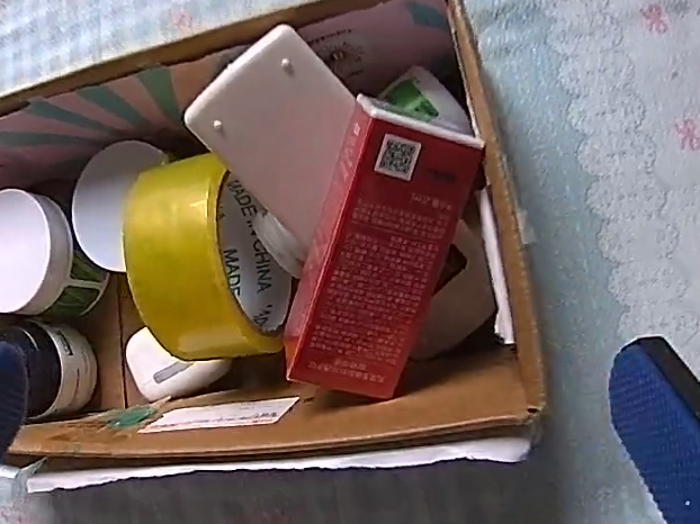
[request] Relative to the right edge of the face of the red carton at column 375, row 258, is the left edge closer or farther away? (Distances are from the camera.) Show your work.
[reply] Normal (right, down, forward): [0.10, 0.36, -0.93]
Result: Closer.
